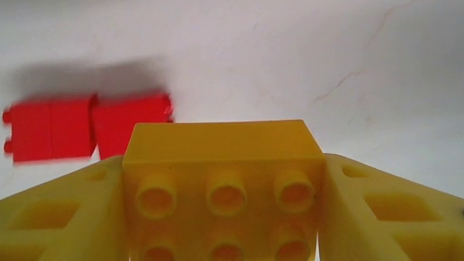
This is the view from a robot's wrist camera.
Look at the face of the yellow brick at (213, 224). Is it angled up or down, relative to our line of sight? down
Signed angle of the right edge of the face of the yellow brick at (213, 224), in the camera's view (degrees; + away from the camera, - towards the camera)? 3
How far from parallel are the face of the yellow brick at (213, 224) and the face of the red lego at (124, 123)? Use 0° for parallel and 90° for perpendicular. 13 deg
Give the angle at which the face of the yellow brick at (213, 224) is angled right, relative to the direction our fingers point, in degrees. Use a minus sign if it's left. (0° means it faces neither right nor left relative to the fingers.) 4
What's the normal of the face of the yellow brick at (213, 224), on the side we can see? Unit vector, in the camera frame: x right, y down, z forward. [0.09, 0.43, -0.90]
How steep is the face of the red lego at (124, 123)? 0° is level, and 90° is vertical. 0 deg
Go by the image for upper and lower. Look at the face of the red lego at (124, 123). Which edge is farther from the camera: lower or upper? the lower edge
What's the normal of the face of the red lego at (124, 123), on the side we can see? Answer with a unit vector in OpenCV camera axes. [0.22, 0.25, -0.94]
